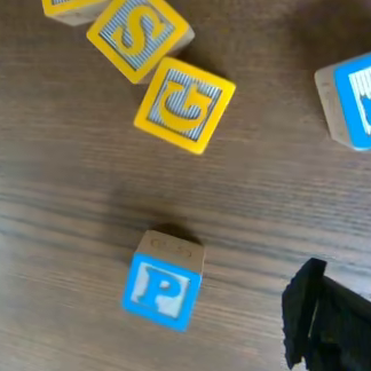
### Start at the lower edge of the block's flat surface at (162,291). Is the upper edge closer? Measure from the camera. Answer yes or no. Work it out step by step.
Normal (right, down, forward): [-0.07, 0.22, -0.97]
Result: yes

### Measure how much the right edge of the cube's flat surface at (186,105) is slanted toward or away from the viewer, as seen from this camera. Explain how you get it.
Normal (right, down, forward): [-0.08, 0.24, -0.97]
Result: toward by 4°

